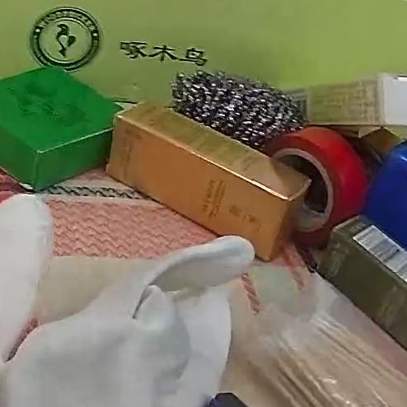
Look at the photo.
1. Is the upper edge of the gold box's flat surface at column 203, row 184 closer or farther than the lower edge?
closer
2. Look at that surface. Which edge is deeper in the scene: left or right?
left
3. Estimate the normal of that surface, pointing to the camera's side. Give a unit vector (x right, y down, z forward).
[-0.46, 0.37, -0.81]
